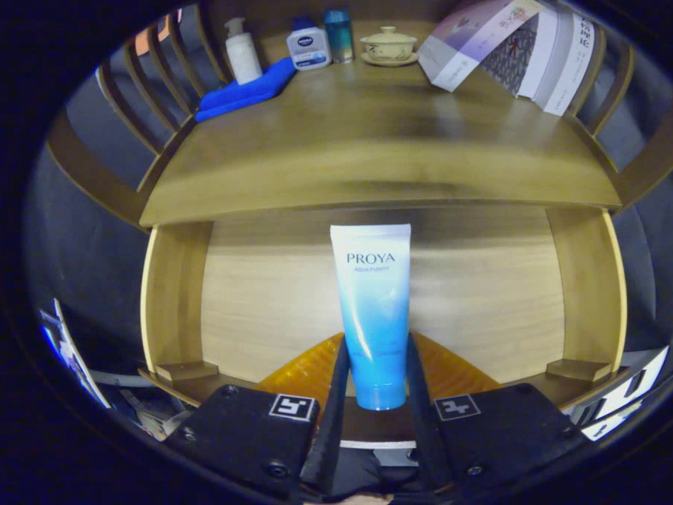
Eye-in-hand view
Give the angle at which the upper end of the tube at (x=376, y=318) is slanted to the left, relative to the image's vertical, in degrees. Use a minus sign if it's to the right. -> 4
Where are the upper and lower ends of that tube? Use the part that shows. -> (x=370, y=224) and (x=384, y=410)
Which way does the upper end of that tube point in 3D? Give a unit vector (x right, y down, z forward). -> [-0.06, -1.00, -0.07]
